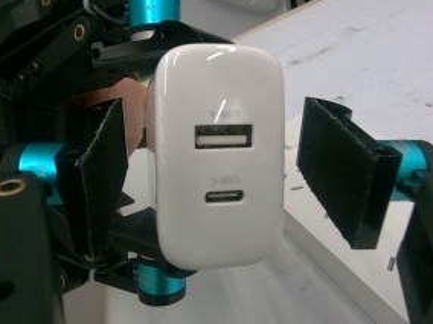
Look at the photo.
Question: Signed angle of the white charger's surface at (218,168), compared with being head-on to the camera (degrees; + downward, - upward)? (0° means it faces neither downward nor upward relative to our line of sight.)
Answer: 12

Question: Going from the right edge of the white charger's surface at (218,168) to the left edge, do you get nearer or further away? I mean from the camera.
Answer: nearer

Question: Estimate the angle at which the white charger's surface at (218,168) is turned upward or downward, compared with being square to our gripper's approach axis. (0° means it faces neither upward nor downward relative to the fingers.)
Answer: 11 degrees up

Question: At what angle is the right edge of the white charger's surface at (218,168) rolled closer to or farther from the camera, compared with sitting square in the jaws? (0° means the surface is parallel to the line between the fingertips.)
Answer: 4 degrees farther

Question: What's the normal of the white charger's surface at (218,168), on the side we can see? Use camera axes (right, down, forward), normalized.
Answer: (0.16, 0.19, -0.97)

